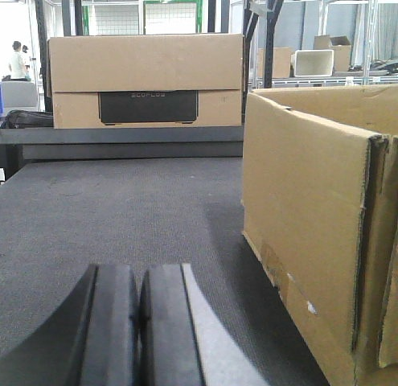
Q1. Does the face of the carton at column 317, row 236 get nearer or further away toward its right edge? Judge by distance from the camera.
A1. nearer

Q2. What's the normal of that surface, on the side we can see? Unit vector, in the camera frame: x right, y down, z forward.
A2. [-0.99, 0.06, -0.11]

